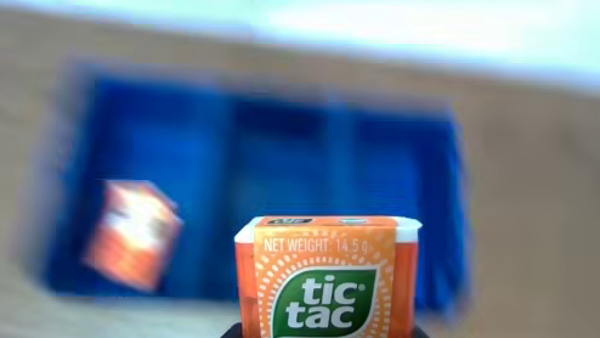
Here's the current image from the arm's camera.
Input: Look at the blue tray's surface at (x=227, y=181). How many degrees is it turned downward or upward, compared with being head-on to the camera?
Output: 19° up
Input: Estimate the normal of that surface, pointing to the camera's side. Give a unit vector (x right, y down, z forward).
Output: [0.11, -0.36, -0.93]
